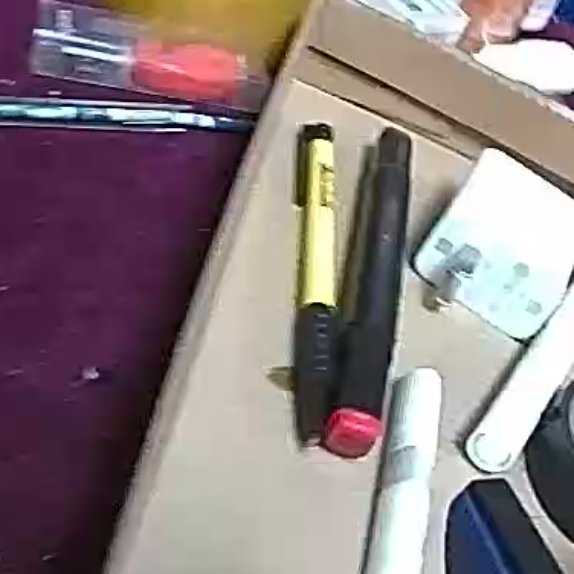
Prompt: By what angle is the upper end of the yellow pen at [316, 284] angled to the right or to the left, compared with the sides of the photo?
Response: right by 1°

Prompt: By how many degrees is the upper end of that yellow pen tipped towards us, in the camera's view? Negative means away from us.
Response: -48

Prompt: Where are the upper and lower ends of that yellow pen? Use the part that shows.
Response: [318, 124] and [311, 443]

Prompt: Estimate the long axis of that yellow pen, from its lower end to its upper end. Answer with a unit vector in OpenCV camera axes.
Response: (0.04, -0.69, 0.72)

